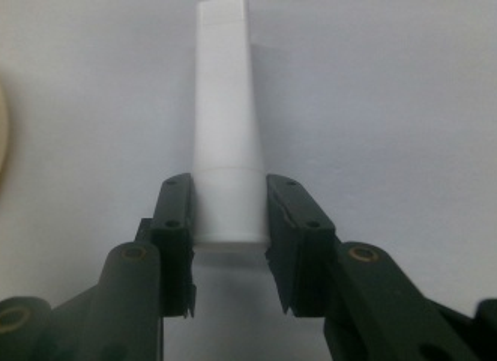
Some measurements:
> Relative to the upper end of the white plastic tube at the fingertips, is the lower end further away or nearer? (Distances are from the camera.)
Nearer
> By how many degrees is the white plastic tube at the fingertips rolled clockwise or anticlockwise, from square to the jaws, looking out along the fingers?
Anticlockwise by 2 degrees
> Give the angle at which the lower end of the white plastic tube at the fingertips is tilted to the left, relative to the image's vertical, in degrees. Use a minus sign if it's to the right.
-3
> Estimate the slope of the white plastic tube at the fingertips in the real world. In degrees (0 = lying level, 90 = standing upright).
2 degrees
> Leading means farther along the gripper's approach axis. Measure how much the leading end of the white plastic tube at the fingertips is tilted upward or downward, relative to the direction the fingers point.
Upward by 57 degrees
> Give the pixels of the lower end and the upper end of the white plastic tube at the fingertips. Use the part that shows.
(233,250) and (219,0)
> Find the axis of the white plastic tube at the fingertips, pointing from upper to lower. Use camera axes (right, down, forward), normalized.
x=0.07, y=0.96, z=-0.26
